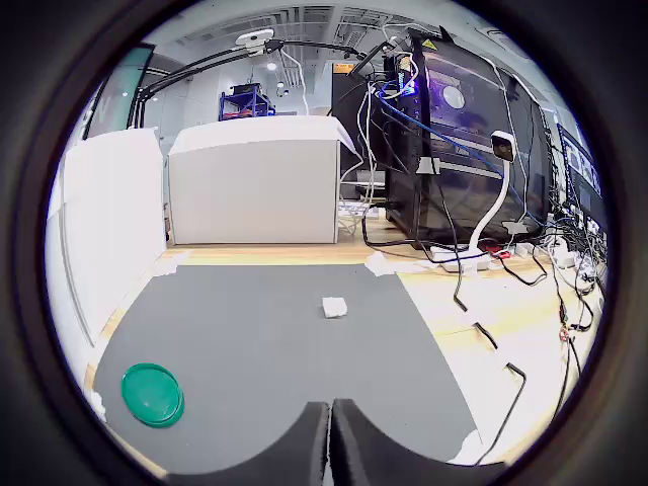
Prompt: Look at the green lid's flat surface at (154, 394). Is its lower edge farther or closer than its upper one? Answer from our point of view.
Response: Closer

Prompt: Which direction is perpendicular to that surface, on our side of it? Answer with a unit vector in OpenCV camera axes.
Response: x=0.00, y=-0.93, z=-0.36

